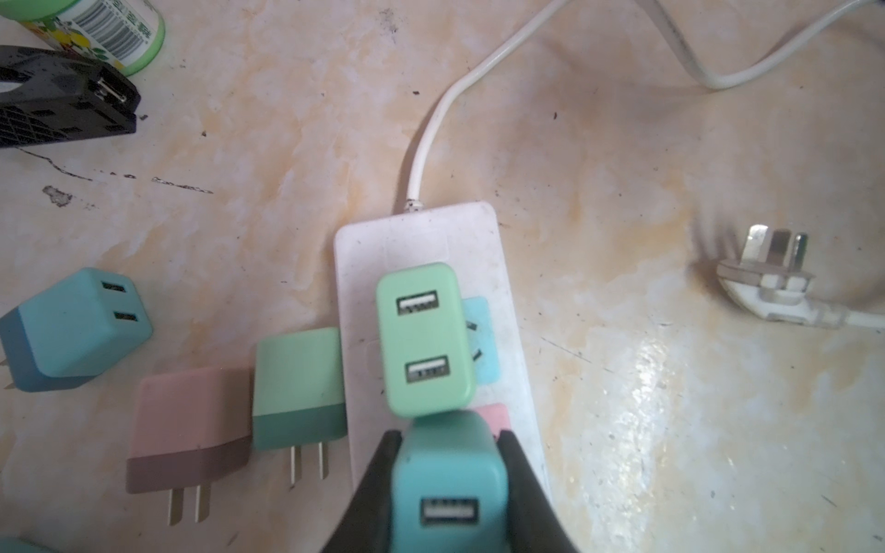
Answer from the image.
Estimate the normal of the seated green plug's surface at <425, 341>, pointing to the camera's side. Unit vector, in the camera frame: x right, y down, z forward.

x=-0.06, y=-0.25, z=-0.97

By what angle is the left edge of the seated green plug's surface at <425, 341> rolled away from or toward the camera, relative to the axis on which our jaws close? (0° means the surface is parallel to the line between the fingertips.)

Away from the camera by 3°

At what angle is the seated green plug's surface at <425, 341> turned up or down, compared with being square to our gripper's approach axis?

Up by 42°

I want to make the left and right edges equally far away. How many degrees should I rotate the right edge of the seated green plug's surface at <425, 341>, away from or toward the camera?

Turn it away from the camera by 7°

